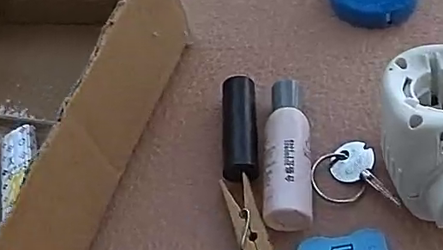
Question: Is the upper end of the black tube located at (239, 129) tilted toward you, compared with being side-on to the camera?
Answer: no

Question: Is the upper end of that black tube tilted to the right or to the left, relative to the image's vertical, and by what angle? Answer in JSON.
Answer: {"direction": "left", "degrees": 2}

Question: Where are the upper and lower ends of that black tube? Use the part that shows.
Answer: (238, 76) and (241, 182)

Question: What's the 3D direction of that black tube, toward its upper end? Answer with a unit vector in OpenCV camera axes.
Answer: [-0.01, -0.80, 0.60]

